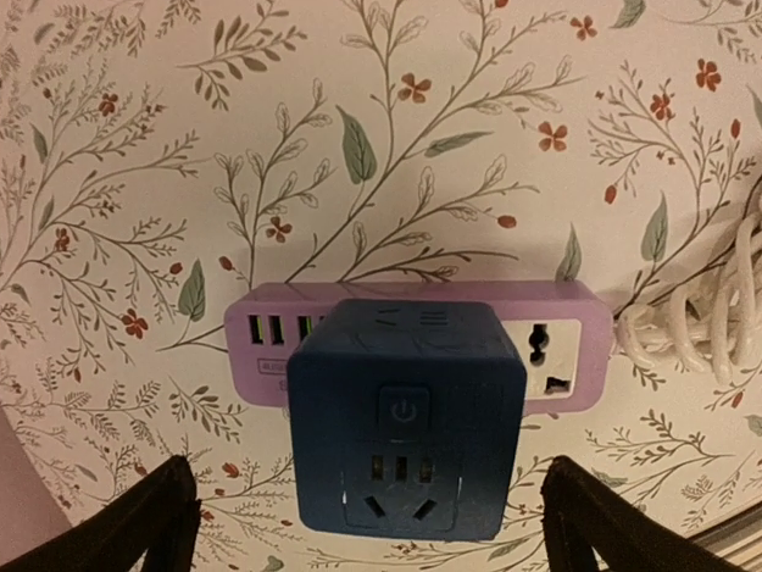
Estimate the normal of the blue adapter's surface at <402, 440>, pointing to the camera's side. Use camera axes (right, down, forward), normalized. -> [-0.11, 0.18, -0.98]
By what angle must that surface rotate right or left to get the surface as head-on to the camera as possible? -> Turn it 4 deg right
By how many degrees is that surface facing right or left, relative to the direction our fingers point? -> 8 deg left
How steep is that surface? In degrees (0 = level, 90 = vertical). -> 4 deg
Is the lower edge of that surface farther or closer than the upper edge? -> Farther
